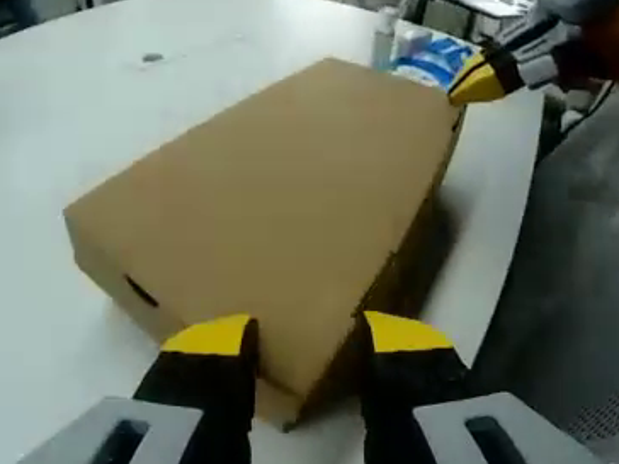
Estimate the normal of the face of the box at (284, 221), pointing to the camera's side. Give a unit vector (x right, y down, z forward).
(0.09, -0.67, -0.74)

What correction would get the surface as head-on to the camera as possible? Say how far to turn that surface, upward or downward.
Turn it down by 43 degrees

